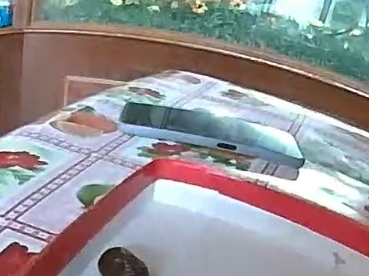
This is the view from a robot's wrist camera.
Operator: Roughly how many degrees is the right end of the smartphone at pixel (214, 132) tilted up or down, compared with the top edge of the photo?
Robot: Down by 12°.
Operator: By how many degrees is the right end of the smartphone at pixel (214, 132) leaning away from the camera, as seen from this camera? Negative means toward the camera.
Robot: 6
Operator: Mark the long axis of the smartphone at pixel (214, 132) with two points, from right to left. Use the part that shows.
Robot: (306, 155) and (120, 117)
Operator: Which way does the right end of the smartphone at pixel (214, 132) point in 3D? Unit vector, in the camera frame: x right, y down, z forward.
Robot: (0.98, 0.20, 0.05)
